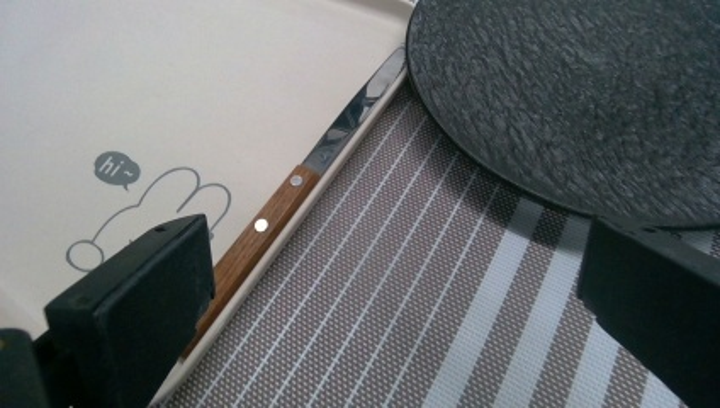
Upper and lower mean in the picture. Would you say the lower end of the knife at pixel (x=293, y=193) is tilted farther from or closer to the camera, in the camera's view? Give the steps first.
Ends: lower (x=174, y=350); upper (x=405, y=48)
Axis, upper to lower (right, down, forward): (-0.51, 0.76, -0.40)
Result: Closer.
